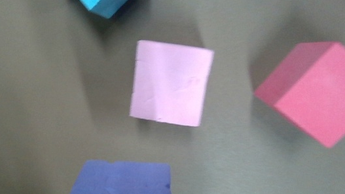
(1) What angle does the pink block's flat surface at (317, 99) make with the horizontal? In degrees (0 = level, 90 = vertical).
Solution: 1°
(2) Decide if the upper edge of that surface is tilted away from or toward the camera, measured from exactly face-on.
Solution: toward
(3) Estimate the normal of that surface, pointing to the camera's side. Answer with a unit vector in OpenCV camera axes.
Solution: x=-0.03, y=0.17, z=-0.98
